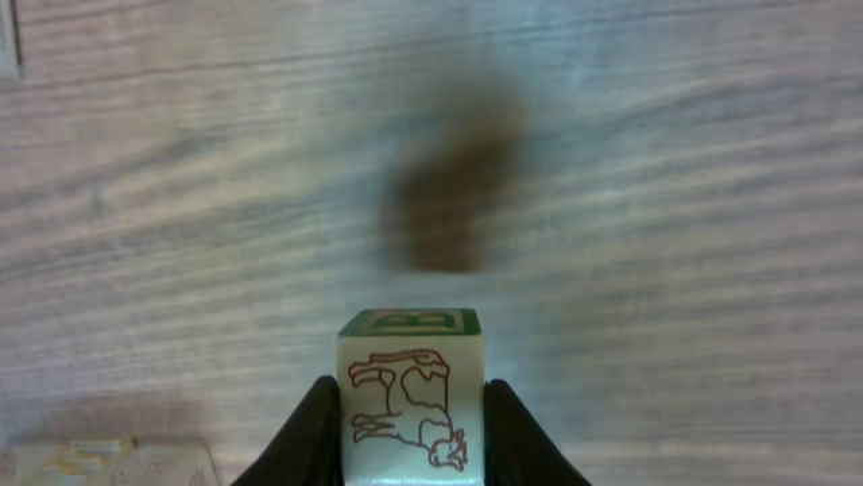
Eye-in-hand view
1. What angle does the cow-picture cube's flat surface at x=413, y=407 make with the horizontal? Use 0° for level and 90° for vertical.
23°
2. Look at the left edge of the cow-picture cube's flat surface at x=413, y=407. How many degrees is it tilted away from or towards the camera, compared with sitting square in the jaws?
1° towards
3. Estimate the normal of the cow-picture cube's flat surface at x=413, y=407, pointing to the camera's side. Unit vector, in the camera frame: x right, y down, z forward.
[0.03, -0.09, -1.00]
